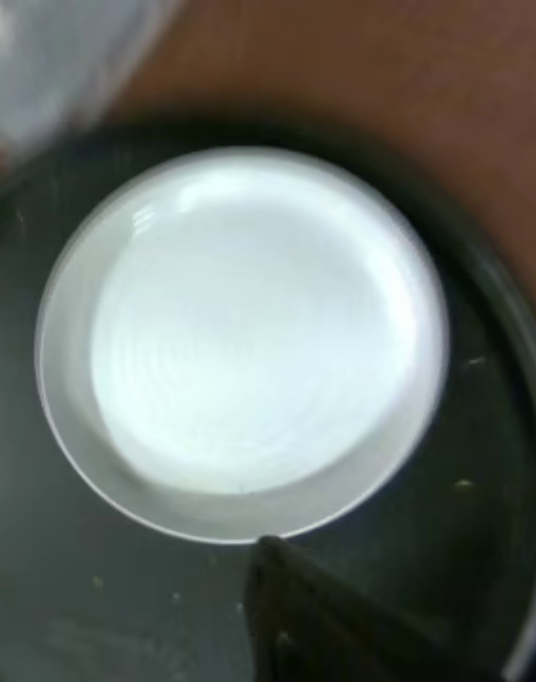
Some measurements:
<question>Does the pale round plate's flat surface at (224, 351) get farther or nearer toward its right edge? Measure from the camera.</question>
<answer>Nearer.</answer>
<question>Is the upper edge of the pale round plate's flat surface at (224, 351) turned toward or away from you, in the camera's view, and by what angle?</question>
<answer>6 degrees away.</answer>
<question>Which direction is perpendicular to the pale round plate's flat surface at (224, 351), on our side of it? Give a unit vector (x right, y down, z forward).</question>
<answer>[-0.14, -0.11, -0.98]</answer>
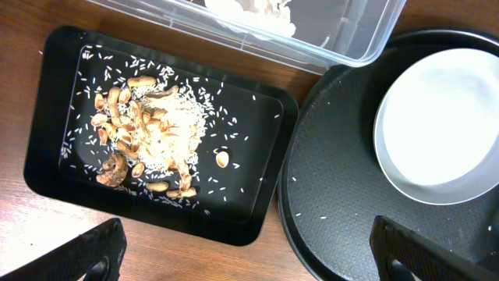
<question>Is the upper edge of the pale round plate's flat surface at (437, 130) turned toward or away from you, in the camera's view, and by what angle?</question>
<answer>10 degrees toward.</answer>
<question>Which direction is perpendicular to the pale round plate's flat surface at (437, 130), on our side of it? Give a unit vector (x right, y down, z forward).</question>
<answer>[0.02, 0.17, -0.99]</answer>
